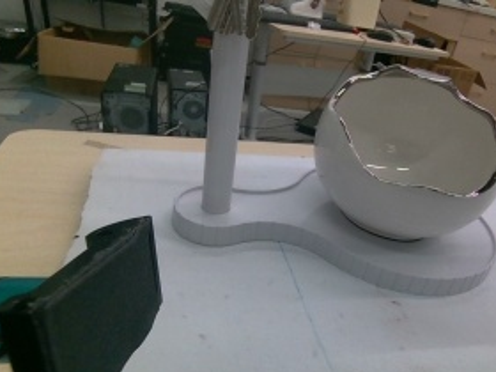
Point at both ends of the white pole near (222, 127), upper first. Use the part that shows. (229, 33) and (216, 214)
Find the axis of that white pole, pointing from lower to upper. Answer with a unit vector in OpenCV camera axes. x=0.10, y=-0.88, z=-0.47
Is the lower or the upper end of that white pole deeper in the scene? lower
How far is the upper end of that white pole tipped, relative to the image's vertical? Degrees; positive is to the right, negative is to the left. 4
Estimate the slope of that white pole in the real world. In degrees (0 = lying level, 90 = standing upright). 88°
